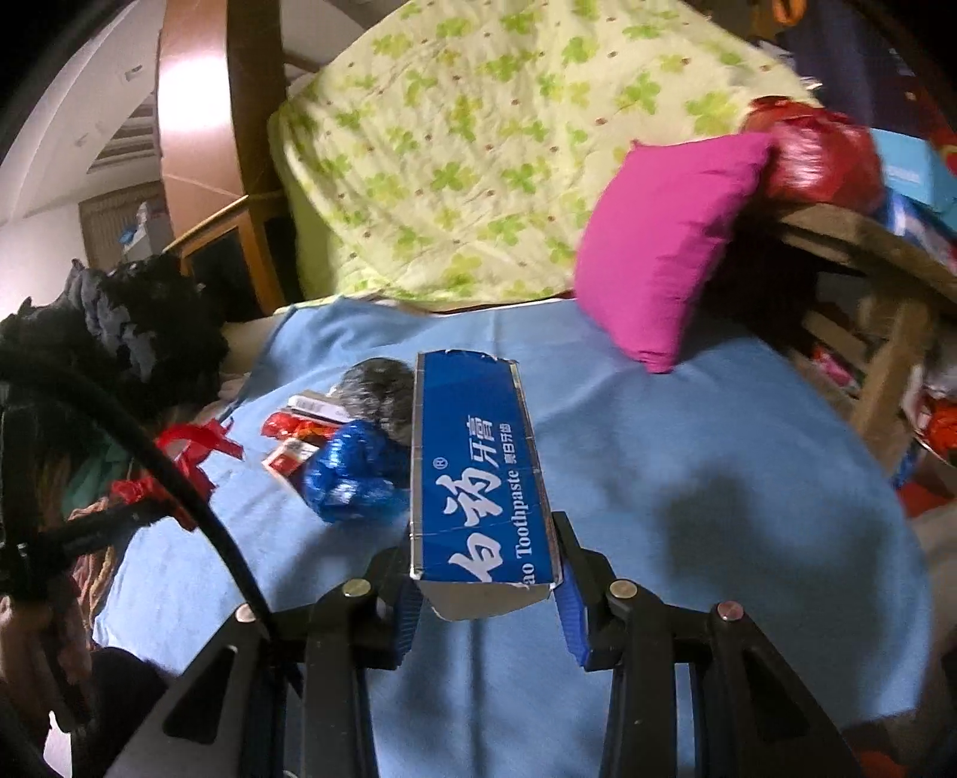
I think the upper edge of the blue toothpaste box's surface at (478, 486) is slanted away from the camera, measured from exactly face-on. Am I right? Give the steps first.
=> Normal (right, down, forward): (0.09, -0.73, -0.68)
Result: Yes.
